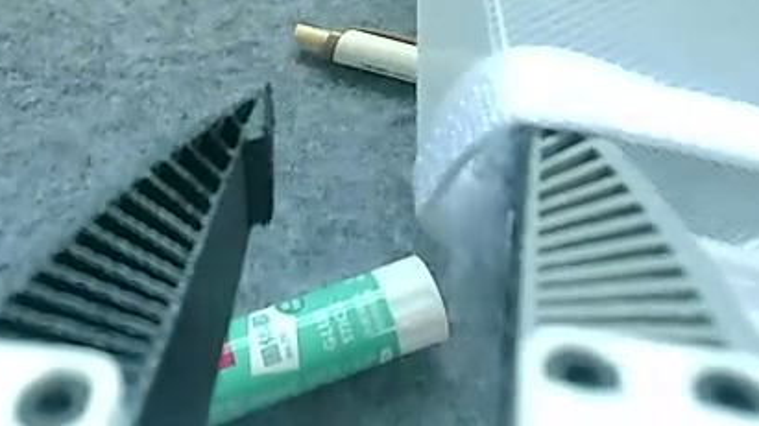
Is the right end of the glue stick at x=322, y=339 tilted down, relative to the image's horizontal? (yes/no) no
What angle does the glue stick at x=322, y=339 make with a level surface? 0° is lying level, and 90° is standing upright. 1 deg
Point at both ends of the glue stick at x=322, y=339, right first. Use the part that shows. x=440, y=297 and x=201, y=384
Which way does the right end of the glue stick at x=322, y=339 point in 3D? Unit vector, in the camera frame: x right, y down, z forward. (0.93, -0.31, 0.21)
